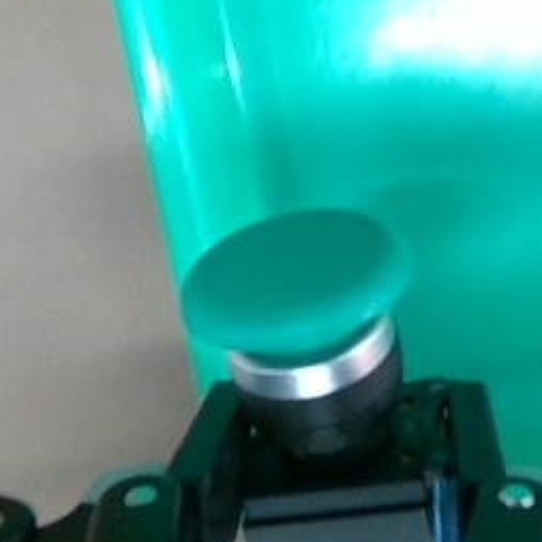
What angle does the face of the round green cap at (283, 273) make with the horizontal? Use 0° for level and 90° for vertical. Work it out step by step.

Normal (right, down, forward): (-0.20, -0.82, -0.53)
Up: (-0.27, 0.23, -0.93)
Result: 69°.

